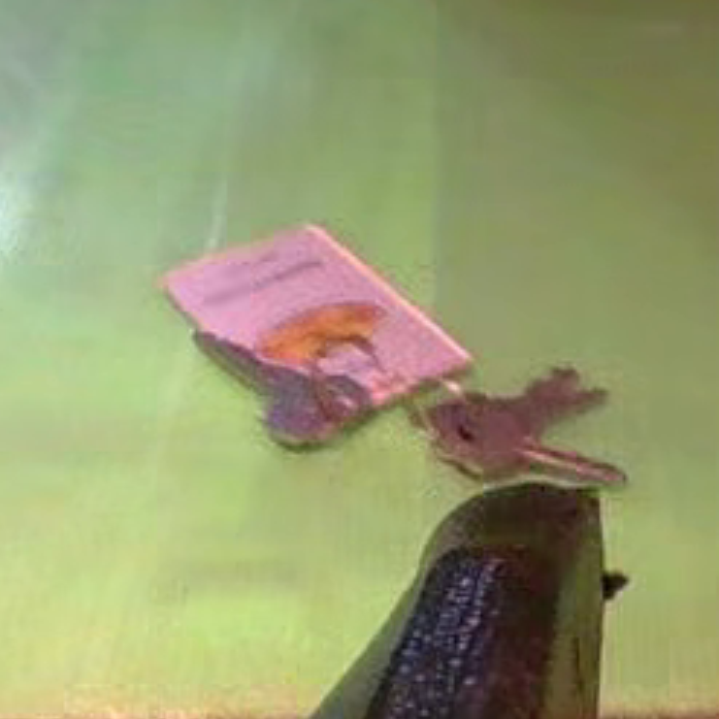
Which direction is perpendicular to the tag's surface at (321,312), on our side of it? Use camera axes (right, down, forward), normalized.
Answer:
[-0.05, -0.74, -0.67]
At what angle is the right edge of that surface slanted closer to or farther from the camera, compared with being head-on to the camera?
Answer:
6° closer
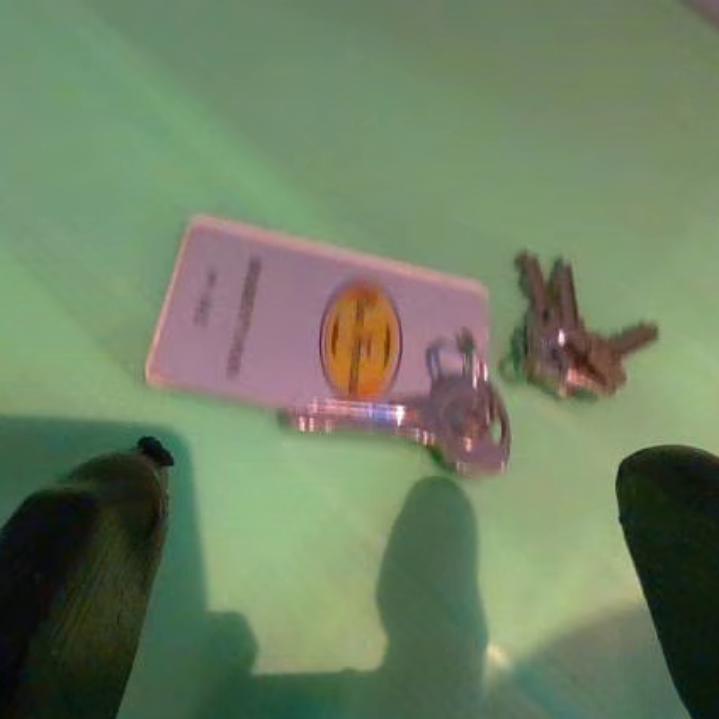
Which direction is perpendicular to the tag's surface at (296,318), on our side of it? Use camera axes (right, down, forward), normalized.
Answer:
[0.29, -0.55, -0.79]
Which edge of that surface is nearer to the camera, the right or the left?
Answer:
Left
